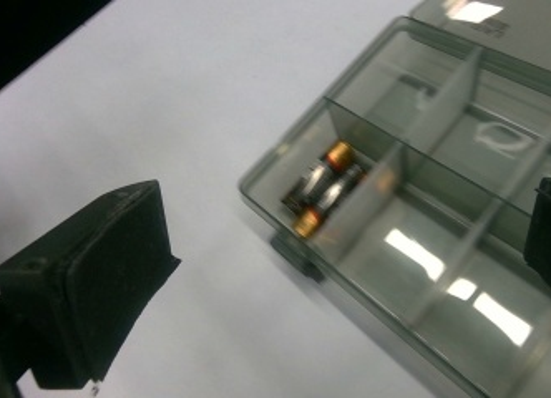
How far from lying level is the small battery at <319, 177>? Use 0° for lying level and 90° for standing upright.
3 deg

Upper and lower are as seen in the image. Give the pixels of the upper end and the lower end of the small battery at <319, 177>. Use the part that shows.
<349, 145> and <288, 208>

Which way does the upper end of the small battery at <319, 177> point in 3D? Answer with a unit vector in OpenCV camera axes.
[0.69, -0.72, 0.01]

